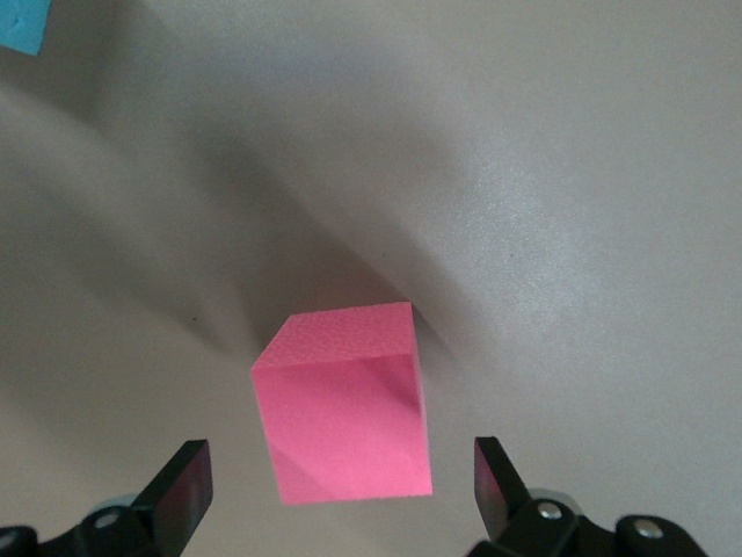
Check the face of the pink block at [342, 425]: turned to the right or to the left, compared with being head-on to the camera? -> To the left
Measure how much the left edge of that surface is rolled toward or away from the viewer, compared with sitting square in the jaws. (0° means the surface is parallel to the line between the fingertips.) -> 5 degrees away from the viewer
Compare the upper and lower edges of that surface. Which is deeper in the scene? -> The lower edge
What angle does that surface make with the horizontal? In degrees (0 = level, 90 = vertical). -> 2 degrees
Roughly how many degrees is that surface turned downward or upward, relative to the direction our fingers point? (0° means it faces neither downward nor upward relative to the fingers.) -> 4 degrees downward
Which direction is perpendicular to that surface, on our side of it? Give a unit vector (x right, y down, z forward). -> [-0.08, 0.18, -0.98]
